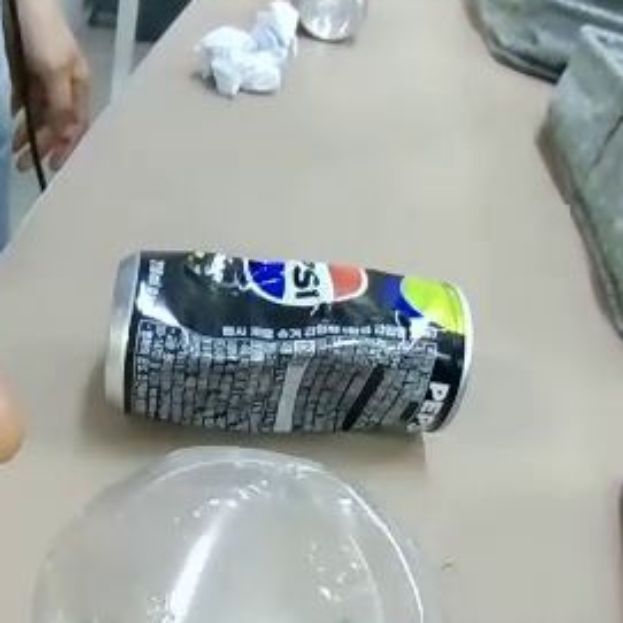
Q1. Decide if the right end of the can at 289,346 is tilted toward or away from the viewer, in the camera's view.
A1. Away from the viewer

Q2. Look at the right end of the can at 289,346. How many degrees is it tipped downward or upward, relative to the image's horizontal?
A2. Downward by 5°

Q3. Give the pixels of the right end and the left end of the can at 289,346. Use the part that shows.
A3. 470,365 and 108,331

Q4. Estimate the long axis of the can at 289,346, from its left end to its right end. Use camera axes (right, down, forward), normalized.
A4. (0.97, 0.10, 0.22)

